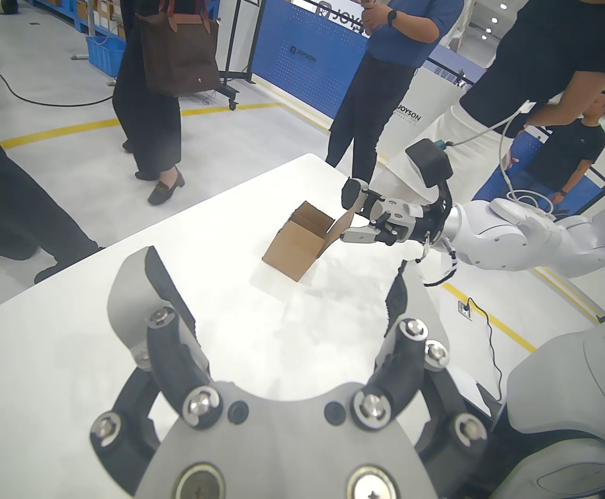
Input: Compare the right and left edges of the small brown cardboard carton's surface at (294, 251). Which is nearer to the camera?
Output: Right
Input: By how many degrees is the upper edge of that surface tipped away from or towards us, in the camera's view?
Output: 36 deg towards
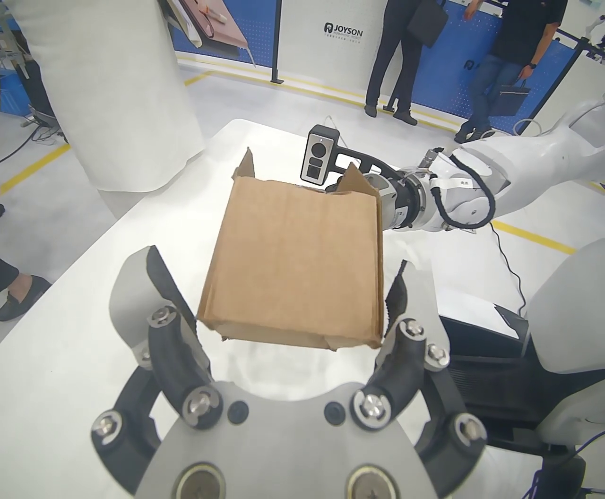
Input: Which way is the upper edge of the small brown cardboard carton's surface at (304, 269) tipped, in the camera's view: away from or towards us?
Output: Away
